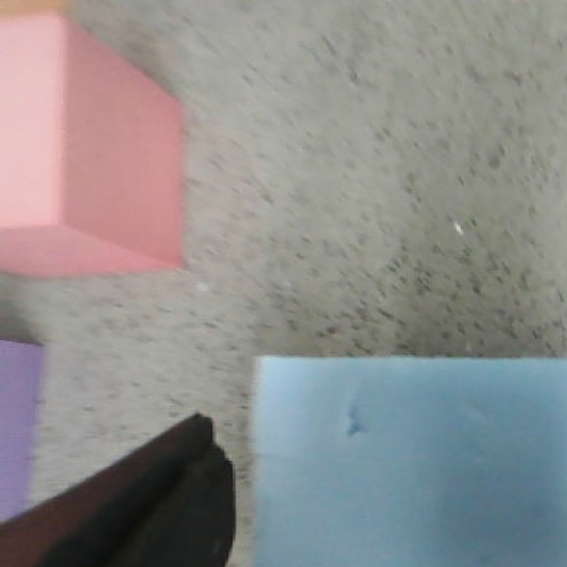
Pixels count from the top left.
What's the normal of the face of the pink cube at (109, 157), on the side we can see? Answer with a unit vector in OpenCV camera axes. (0.91, -0.06, -0.40)
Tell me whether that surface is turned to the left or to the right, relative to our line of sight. To the right
